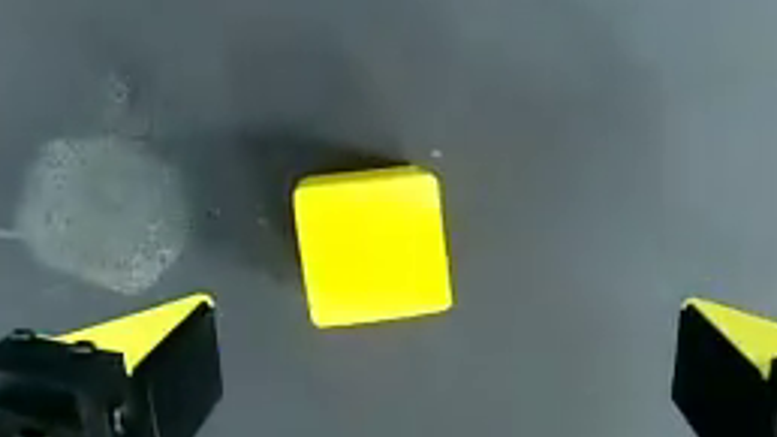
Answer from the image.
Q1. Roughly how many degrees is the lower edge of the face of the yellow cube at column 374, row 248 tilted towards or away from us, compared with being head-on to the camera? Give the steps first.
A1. Normal (right, down, forward): x=0.06, y=0.09, z=-0.99
Result: 8 degrees away from us

